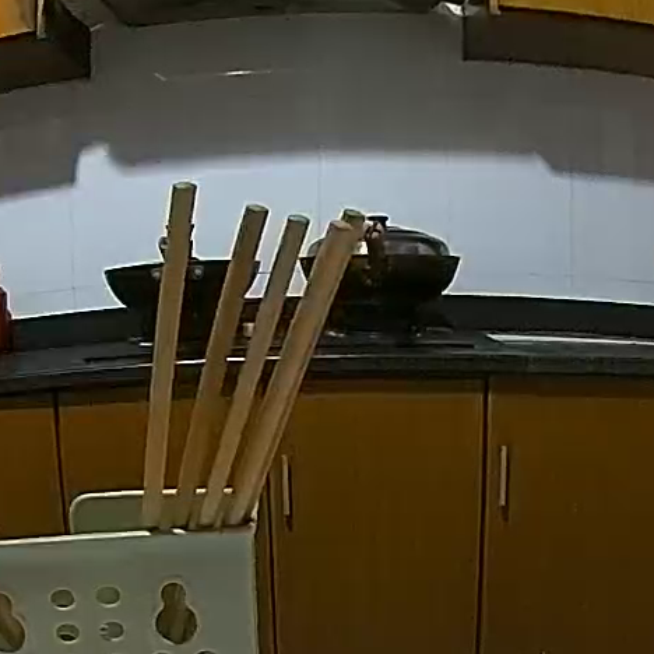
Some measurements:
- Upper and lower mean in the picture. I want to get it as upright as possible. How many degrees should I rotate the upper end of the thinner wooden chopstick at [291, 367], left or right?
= turn it 20 degrees left
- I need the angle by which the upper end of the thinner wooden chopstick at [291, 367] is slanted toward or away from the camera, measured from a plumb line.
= 20 degrees toward
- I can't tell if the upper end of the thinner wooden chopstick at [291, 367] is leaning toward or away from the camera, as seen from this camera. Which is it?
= toward
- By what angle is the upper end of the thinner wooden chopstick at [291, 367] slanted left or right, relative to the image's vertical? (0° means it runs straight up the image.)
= 20 degrees right
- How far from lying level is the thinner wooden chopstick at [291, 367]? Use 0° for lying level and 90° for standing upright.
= 63 degrees
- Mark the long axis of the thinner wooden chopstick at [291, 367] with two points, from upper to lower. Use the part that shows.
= [352, 212] and [235, 526]
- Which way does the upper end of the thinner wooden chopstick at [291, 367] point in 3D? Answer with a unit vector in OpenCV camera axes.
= x=0.34, y=-0.88, z=-0.32
